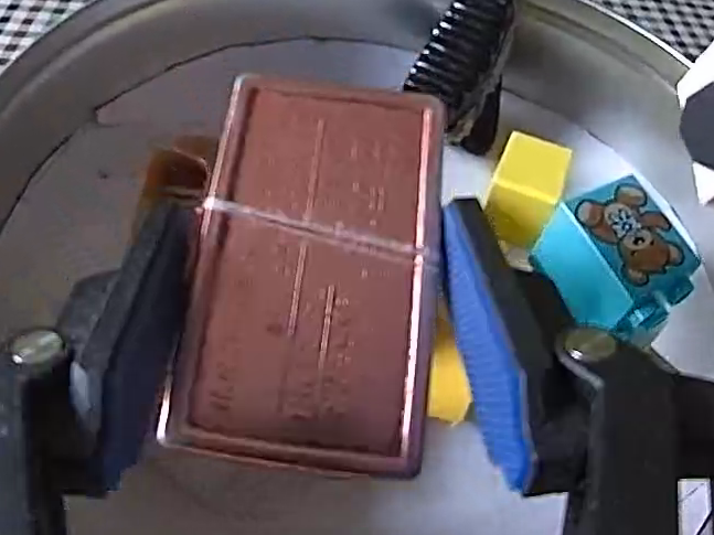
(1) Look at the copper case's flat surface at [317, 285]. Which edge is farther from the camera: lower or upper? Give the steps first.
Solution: Normal (right, down, forward): [0.13, -0.33, -0.94]
Result: The upper edge.
